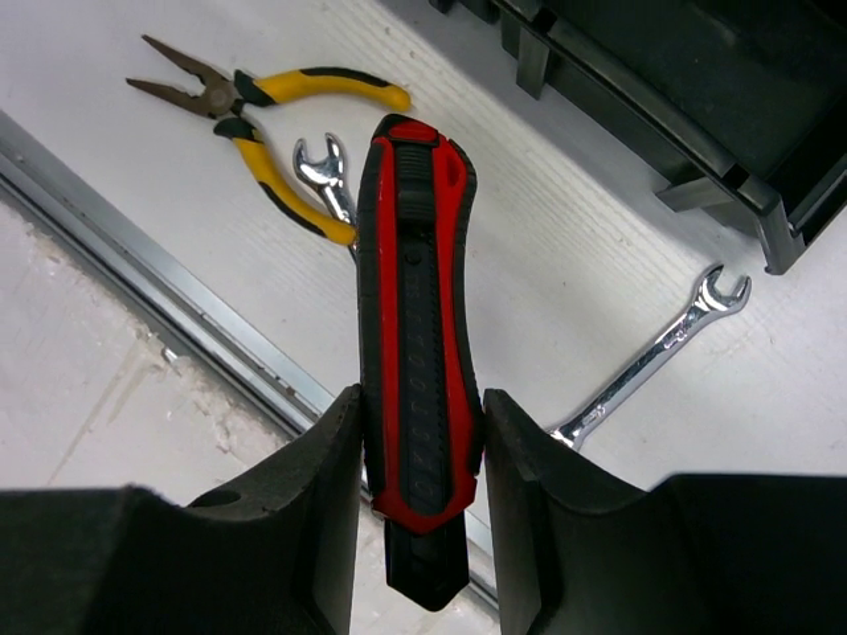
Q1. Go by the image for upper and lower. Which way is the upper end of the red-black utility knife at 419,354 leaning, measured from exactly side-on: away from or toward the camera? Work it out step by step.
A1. Ends: upper 409,113; lower 430,608
Axis, lower to upper (right, down, forward): (-0.04, -0.90, 0.44)
Result: away from the camera

